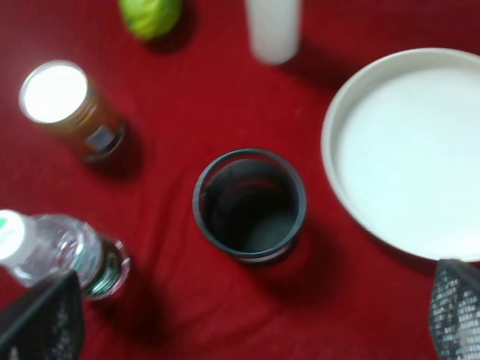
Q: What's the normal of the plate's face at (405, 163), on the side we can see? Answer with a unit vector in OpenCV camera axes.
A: [-0.07, -0.31, -0.95]
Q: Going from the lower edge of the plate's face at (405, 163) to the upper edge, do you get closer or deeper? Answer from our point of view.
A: deeper
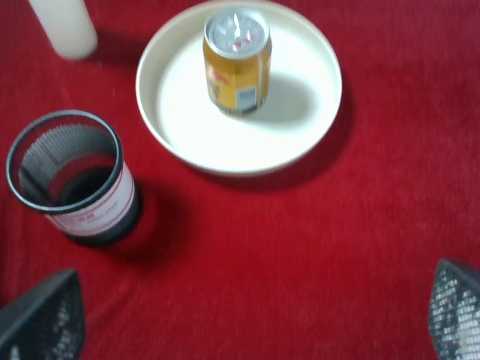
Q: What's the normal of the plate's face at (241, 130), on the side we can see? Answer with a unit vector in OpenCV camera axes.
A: [0.00, -0.42, -0.91]
